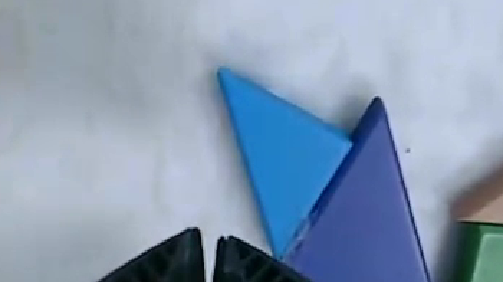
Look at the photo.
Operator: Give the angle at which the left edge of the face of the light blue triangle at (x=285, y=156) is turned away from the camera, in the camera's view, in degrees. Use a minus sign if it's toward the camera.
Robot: -3
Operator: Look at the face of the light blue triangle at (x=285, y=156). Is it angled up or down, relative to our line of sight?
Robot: down
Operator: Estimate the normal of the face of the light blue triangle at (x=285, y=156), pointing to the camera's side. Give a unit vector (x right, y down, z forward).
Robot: x=-0.01, y=0.27, z=-0.96
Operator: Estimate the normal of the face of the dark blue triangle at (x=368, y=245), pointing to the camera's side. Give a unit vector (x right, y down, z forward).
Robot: x=0.04, y=0.28, z=-0.96
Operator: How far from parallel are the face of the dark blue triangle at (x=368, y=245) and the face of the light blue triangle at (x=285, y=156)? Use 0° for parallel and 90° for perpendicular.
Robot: 3°
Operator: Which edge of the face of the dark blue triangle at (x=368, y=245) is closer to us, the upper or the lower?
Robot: the upper edge
